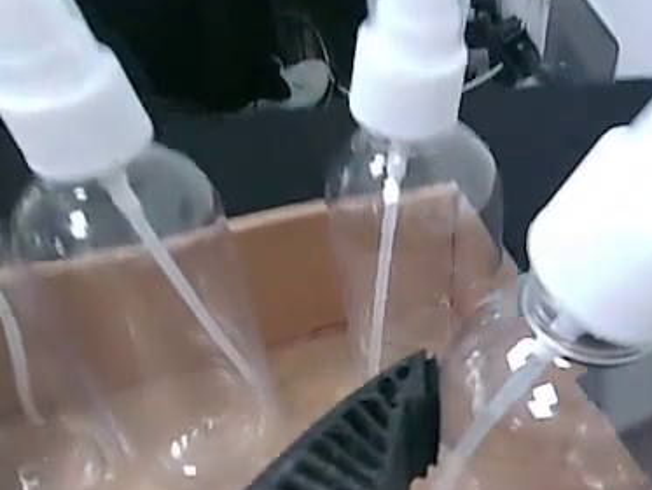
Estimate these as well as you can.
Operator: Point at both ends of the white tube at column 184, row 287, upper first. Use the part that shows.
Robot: column 105, row 177 and column 258, row 391
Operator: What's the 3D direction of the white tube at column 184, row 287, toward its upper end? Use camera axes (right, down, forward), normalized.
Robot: x=-0.25, y=-0.61, z=-0.76
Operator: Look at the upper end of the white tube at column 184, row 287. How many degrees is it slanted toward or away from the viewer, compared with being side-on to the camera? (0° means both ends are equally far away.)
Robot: 49° toward
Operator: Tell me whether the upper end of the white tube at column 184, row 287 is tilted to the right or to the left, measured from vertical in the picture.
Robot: Left
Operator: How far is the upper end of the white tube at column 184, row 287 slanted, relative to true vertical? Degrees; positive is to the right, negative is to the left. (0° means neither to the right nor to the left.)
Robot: -9
